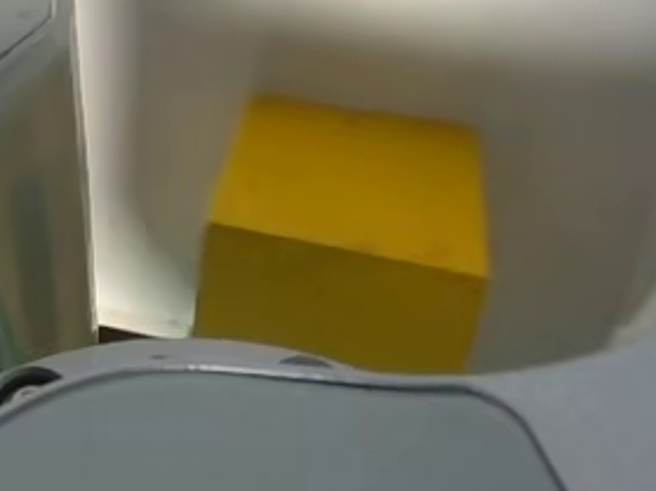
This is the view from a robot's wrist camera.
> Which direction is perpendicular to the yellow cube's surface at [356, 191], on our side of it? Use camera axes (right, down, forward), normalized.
(0.18, -0.79, -0.59)
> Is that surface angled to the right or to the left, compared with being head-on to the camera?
right
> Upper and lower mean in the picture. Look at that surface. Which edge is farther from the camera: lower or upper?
upper
